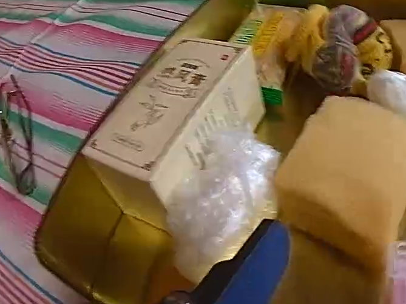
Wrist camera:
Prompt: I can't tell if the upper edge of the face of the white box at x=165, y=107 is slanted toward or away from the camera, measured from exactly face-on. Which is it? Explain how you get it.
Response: Normal (right, down, forward): x=-0.26, y=-0.65, z=-0.72
Result: Away from the camera

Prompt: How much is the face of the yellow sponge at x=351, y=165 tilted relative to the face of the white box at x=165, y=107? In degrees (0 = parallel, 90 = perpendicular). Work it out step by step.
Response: Normal (right, down, forward): x=-0.20, y=-0.64, z=-0.75
Other normal: x=-0.26, y=-0.65, z=-0.72
Result: 4 degrees

